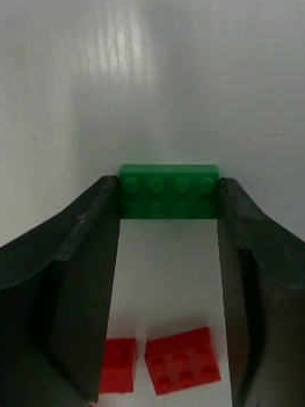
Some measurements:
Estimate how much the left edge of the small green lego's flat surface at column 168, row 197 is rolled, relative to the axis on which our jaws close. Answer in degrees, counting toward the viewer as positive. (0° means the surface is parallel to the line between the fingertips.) 3
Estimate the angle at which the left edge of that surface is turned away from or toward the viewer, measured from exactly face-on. 0°
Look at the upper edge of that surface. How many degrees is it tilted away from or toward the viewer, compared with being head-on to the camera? 15° toward
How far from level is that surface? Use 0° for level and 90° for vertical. 5°
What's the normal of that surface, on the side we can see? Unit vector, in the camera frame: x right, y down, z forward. [-0.03, 0.26, -0.96]
